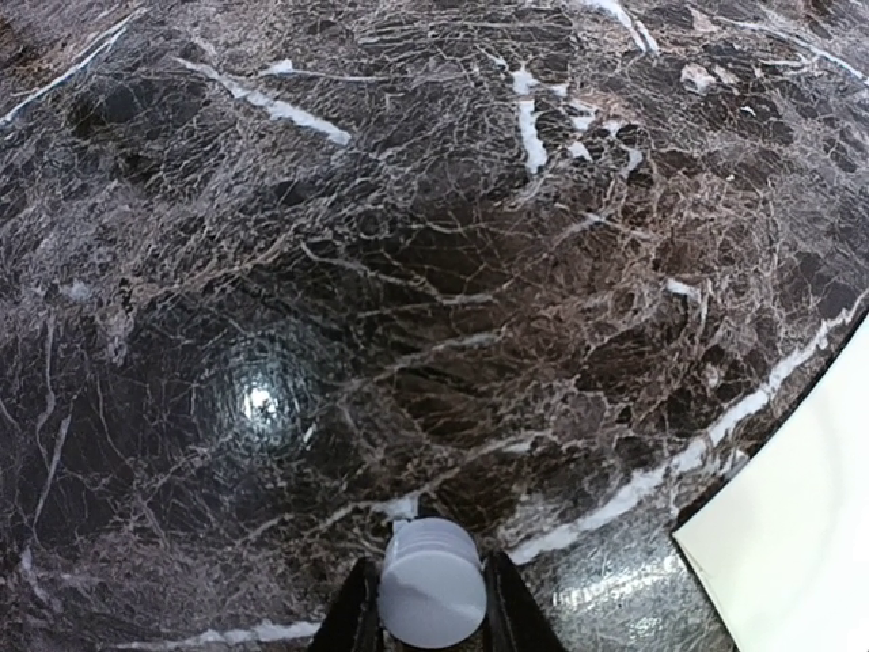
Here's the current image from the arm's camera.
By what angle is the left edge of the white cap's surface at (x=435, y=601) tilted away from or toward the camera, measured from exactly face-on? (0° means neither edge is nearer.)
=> 0 degrees
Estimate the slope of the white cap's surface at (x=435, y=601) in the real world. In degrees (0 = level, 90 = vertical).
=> 2 degrees
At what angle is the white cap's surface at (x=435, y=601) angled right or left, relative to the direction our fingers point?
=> left by 1 degree
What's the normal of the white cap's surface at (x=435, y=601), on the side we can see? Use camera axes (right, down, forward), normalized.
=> x=0.00, y=-0.16, z=-0.99
